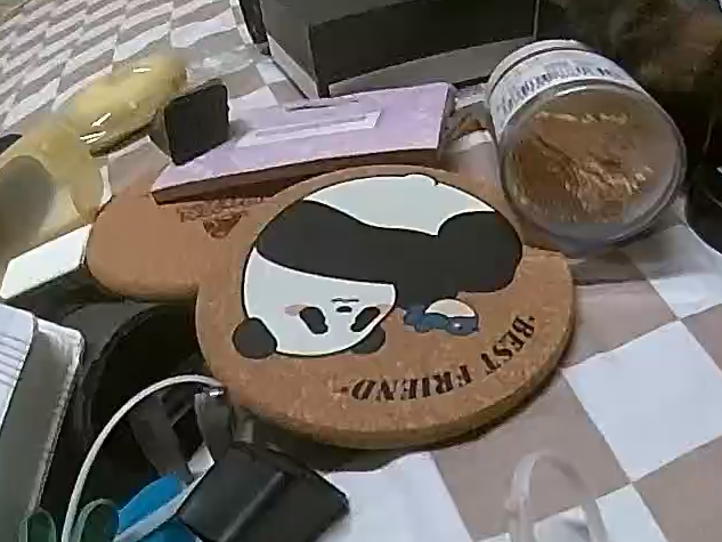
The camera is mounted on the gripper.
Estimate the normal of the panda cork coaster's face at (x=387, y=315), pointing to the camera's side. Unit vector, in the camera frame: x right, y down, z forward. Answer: x=0.03, y=-0.65, z=-0.76
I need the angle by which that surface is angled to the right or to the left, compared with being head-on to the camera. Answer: 5° right
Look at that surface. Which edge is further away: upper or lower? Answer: Upper
